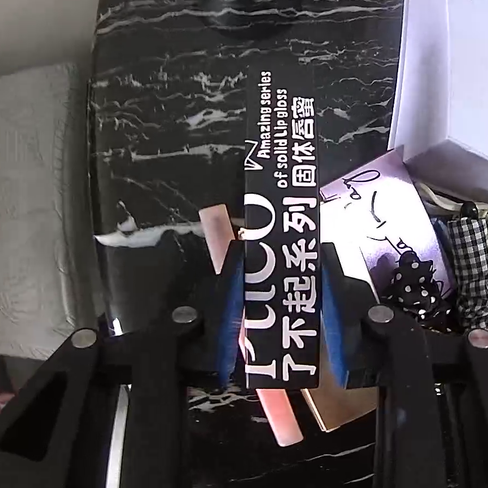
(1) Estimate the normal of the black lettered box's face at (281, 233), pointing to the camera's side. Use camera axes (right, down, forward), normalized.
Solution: x=-0.03, y=0.05, z=-1.00
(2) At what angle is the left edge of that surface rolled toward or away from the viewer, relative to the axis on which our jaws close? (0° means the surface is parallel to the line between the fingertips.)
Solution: toward the viewer by 3 degrees
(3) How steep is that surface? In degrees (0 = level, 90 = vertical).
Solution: 6 degrees
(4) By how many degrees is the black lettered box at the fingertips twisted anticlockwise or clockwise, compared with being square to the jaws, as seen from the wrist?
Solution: 0 degrees
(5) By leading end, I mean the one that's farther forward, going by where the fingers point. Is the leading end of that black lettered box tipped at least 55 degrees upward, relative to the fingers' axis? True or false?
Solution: true
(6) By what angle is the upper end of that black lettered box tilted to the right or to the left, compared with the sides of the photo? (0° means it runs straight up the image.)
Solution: 0 degrees
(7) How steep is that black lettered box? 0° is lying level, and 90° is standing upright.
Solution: 4 degrees
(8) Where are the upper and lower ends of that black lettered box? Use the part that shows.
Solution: (280, 60) and (281, 388)
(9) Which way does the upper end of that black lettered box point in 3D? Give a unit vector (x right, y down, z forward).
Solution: x=0.00, y=-1.00, z=-0.05
